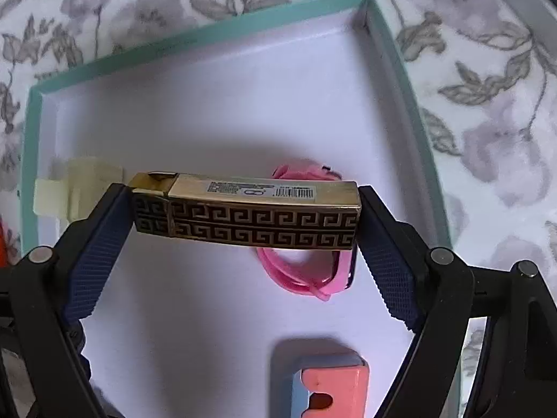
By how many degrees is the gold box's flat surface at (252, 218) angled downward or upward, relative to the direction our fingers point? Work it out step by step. Normal (right, down, forward): [-0.05, 0.59, -0.80]
Fingers: [-0.11, -0.56, 0.82]
Result: 3° down
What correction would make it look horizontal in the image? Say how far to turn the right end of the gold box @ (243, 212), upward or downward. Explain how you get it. Ends: right (359, 221); left (127, 194)
Result: turn it 6° up
